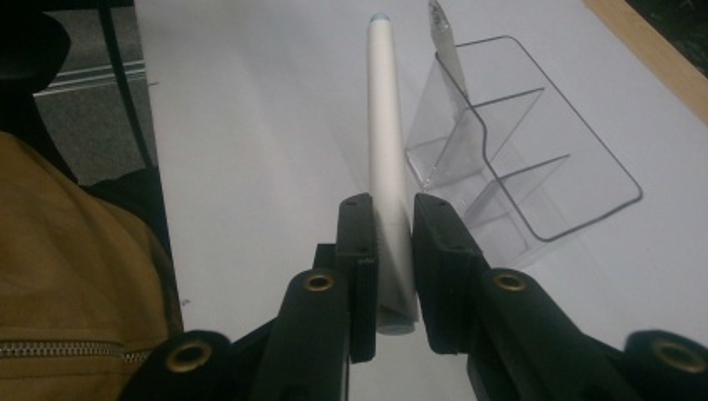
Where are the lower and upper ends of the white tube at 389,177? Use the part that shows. 399,333 and 378,14
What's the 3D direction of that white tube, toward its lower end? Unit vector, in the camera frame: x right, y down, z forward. (0.01, 0.87, -0.48)
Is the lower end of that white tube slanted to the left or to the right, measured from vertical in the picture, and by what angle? 4° to the right
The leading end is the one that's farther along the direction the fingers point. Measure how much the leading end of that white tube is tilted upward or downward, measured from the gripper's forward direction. 43° upward
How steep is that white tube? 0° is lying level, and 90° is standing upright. 1°
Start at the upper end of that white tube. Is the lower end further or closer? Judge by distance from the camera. Closer
